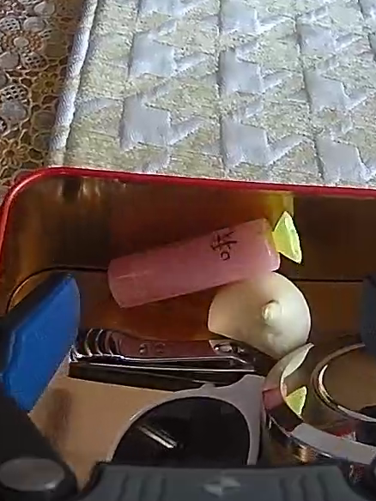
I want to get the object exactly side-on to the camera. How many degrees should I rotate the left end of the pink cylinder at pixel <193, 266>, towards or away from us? Turn it 15° towards us.
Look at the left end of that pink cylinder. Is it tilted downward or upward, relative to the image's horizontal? Down.
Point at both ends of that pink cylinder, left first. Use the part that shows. <109, 288> and <276, 243>
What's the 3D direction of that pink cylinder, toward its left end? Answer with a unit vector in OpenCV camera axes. (-0.93, 0.26, 0.26)
